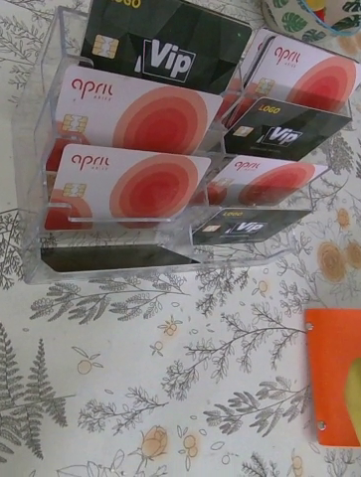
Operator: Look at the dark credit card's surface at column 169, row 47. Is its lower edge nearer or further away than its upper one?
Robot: Further away.
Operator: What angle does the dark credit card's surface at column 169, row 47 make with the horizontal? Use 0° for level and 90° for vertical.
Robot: 56°.
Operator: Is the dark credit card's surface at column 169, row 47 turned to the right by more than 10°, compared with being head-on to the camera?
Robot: Yes.
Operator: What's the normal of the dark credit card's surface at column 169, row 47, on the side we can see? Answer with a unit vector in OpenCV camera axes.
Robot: x=0.45, y=0.68, z=-0.58
